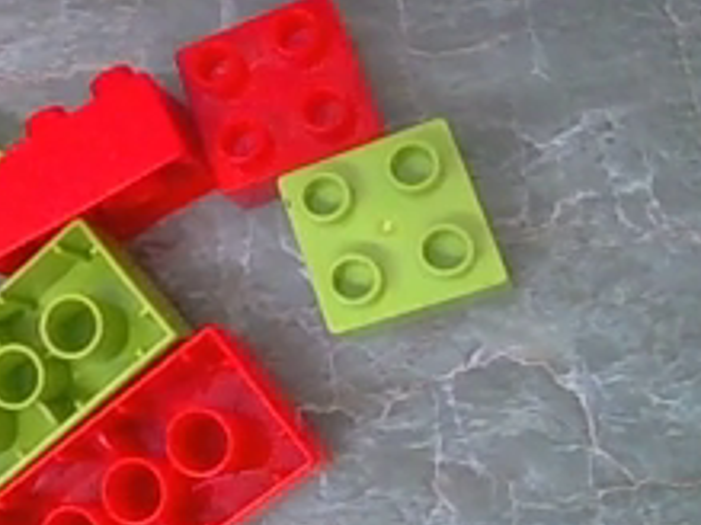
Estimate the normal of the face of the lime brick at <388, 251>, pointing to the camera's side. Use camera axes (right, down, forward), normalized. [-0.16, -0.12, -0.98]
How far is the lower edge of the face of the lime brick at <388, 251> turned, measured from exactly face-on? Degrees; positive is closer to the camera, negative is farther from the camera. 8
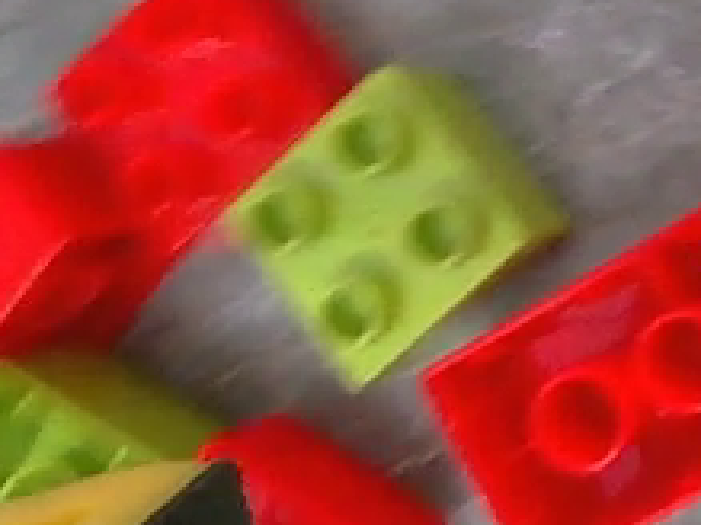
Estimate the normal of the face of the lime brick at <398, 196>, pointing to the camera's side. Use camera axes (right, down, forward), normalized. [-0.47, 0.11, -0.88]
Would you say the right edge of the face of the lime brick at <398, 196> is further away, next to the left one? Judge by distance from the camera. No.
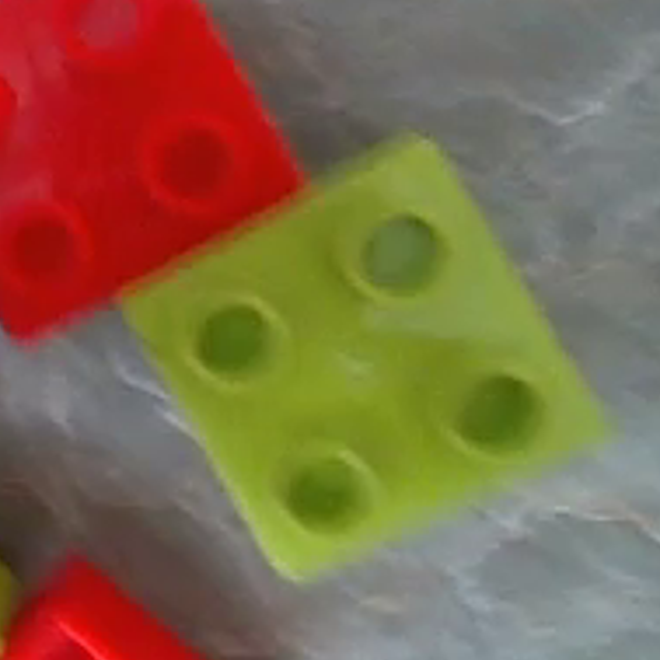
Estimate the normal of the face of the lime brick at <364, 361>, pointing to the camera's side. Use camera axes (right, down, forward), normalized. [0.06, 0.16, -0.98]
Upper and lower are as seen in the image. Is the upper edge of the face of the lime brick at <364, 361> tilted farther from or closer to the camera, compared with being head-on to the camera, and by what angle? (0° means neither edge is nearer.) Closer to the camera by 11 deg.
